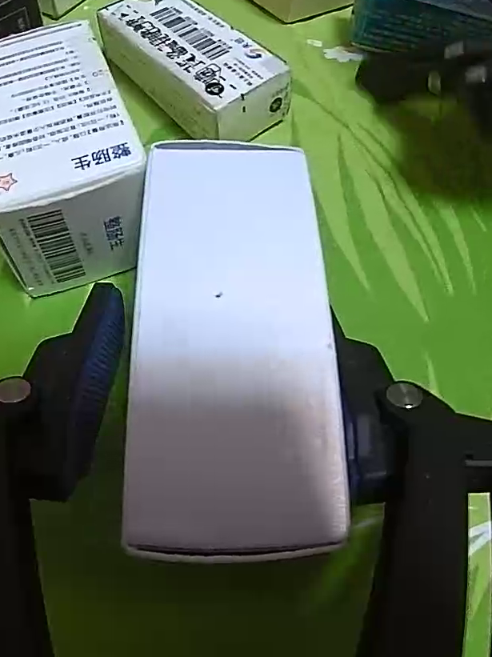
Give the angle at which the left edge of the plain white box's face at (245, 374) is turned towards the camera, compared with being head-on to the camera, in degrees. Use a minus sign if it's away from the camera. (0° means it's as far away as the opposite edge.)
5
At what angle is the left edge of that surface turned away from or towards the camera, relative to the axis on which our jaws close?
0°.
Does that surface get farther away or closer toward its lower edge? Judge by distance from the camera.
Closer.
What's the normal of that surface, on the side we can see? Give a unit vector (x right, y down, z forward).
x=0.08, y=-0.38, z=-0.92
